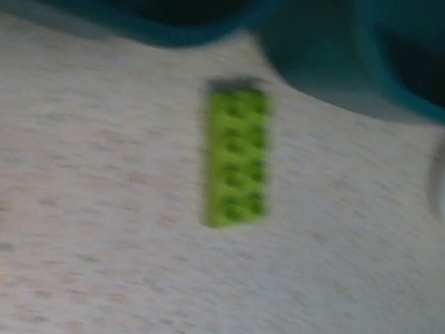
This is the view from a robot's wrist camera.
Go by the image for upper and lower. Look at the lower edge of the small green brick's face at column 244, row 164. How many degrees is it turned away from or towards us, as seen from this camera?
7° away

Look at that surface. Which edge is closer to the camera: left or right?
left

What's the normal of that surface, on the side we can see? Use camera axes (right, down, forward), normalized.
(0.58, 0.10, -0.81)

